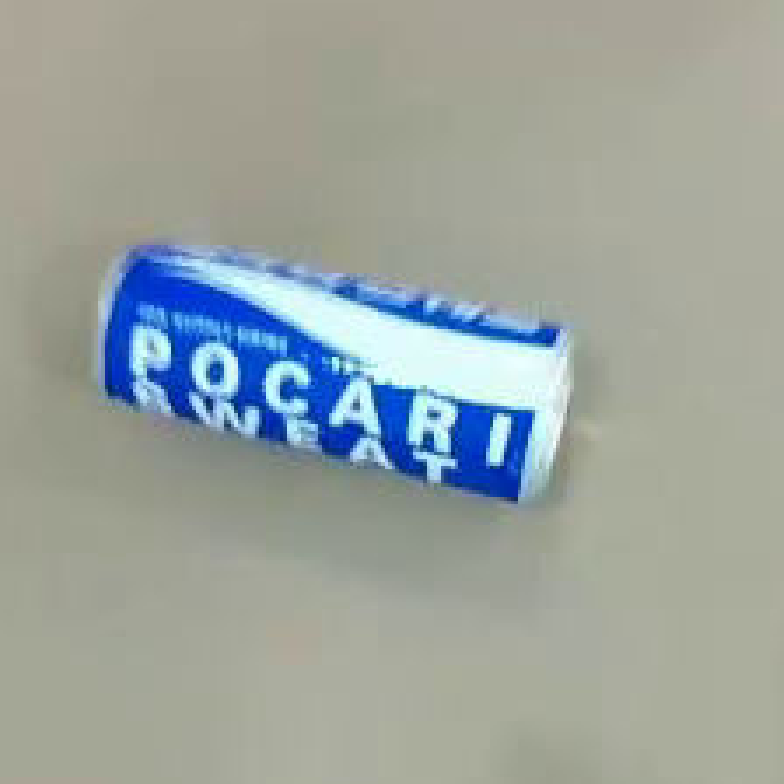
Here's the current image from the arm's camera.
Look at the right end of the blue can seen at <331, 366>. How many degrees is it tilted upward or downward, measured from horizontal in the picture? down by 14 degrees
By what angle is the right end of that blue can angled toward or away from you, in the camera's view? toward by 14 degrees
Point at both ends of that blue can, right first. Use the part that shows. <562, 425> and <99, 309>
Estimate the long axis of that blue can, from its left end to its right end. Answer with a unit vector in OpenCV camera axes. (0.95, 0.24, -0.18)
